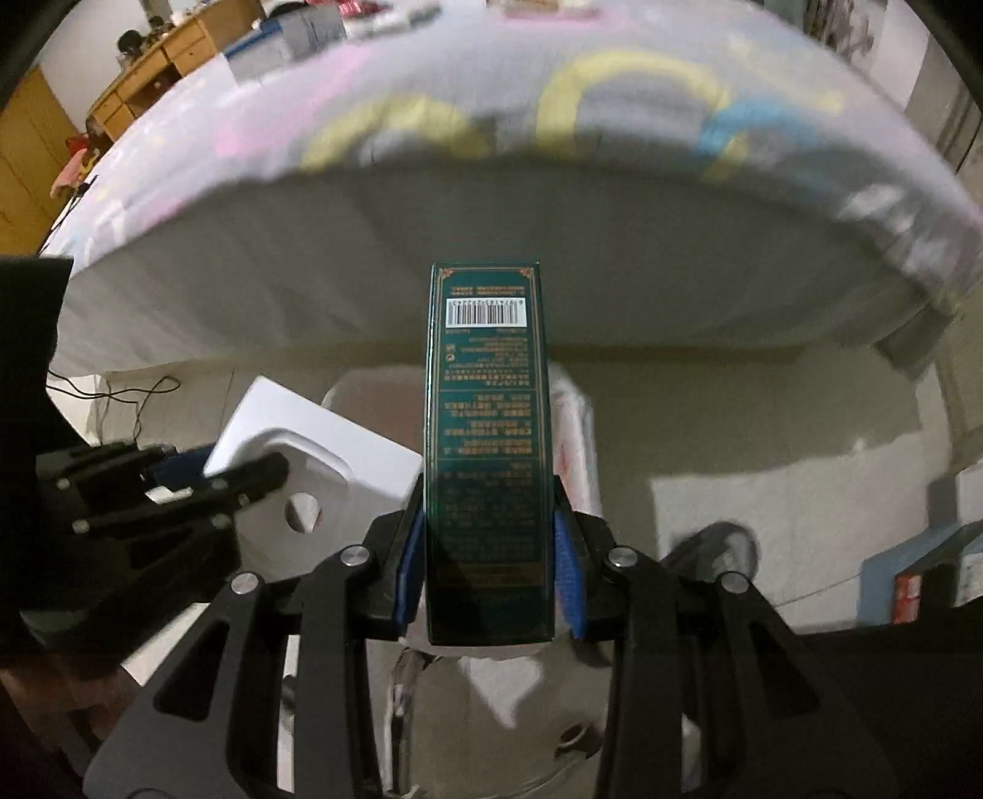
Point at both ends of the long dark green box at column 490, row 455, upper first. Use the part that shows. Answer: column 489, row 262 and column 490, row 646
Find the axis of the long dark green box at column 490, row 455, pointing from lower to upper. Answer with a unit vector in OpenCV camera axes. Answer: [0.00, -0.96, 0.26]
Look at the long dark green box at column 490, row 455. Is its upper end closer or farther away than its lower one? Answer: Farther away
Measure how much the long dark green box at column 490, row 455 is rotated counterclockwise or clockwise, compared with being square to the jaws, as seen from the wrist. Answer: 0°
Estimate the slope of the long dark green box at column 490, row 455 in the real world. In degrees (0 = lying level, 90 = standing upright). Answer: 5°
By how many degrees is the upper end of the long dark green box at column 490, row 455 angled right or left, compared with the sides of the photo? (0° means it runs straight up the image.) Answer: 0°
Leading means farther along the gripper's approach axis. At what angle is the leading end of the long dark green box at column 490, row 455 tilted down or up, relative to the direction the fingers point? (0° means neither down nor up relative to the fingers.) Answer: Up by 59°
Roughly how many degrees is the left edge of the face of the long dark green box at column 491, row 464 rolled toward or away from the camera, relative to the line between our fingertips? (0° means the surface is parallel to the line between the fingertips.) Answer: Toward by 1°
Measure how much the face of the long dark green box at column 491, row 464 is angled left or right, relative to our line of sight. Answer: Right by 1°
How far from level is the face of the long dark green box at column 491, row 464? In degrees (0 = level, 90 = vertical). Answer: 8°
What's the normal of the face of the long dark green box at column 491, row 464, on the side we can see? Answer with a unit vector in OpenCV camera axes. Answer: [0.02, -0.27, -0.96]
